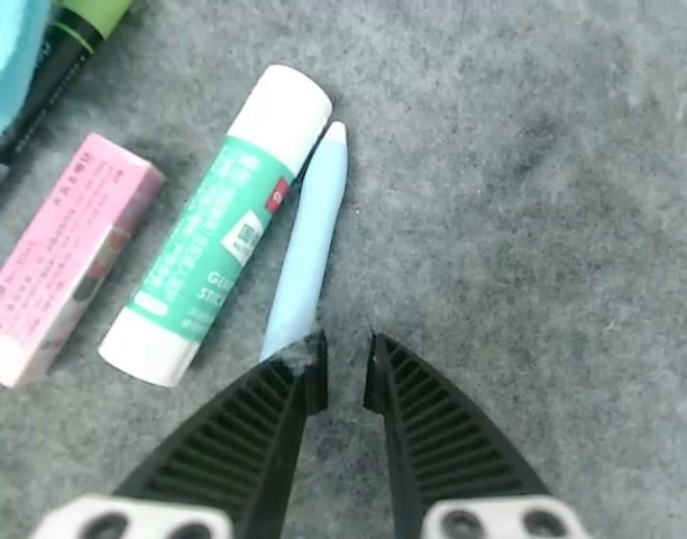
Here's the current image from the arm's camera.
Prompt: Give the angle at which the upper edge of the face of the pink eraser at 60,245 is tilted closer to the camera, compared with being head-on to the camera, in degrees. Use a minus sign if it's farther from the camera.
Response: -6

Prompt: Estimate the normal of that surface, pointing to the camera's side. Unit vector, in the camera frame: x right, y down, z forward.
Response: (0.16, -0.06, -0.99)

